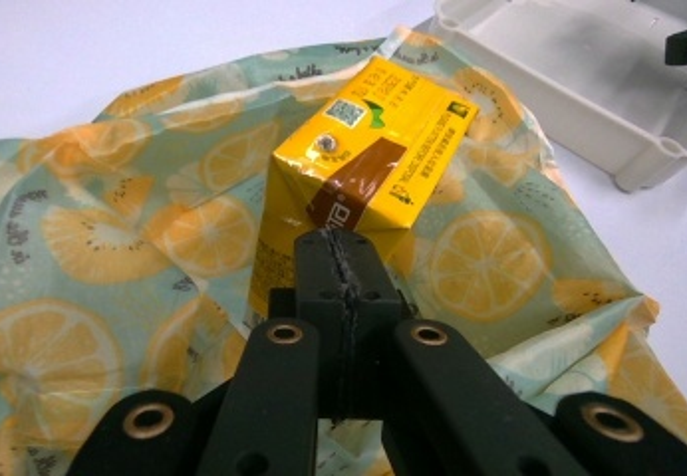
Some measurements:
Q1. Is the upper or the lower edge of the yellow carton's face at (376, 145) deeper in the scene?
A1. Upper.

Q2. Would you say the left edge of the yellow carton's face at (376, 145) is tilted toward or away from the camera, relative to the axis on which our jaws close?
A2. Toward.

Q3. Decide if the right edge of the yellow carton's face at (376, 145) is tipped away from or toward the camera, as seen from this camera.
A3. Away.

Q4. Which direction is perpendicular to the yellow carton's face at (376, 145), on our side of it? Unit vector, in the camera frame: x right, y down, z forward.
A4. [0.25, -0.53, -0.81]

